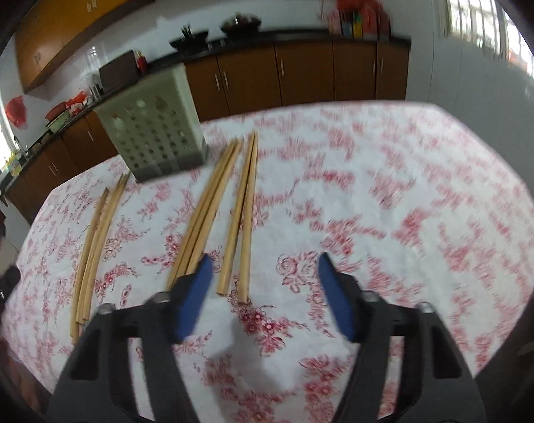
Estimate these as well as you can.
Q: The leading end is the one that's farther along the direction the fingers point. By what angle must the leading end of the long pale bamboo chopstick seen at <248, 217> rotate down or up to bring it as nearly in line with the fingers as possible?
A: turn it down by 32 degrees
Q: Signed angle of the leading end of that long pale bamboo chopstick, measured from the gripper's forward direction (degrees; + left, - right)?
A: -1
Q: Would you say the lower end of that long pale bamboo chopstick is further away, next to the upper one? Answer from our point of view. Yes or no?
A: no
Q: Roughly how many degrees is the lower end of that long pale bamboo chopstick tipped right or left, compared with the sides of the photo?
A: left by 5 degrees
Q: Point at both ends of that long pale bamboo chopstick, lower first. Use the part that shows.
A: <242, 303> and <256, 132>
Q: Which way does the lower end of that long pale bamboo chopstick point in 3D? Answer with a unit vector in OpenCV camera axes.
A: x=-0.01, y=0.74, z=-0.67
